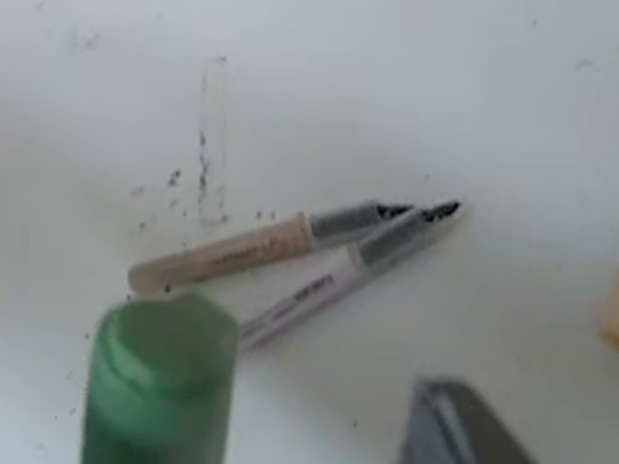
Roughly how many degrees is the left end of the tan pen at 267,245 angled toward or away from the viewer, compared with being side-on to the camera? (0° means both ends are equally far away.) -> 21° away
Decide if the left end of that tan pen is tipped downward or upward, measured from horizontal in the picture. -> down
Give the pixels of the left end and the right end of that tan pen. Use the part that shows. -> 129,284 and 409,205
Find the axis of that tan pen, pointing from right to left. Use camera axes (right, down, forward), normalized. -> x=-0.91, y=0.26, z=0.32
